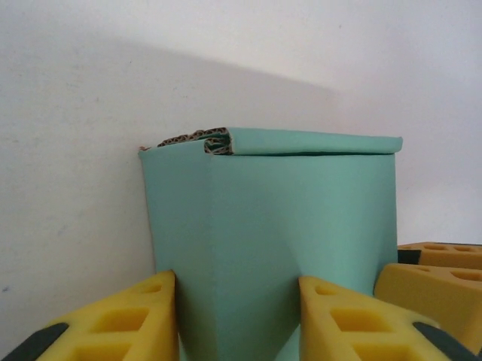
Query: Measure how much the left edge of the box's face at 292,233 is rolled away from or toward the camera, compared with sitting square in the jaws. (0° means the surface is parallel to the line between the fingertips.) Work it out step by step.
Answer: Normal (right, down, forward): [0.66, 0.03, -0.75]
Line between the fingertips: [1.00, 0.00, -0.01]
Result: toward the camera by 42 degrees
